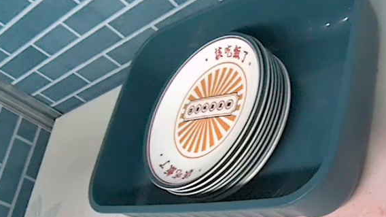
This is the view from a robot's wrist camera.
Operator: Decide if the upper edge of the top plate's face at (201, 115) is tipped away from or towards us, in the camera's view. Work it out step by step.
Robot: Normal (right, down, forward): (-0.69, -0.46, -0.56)
Result: away
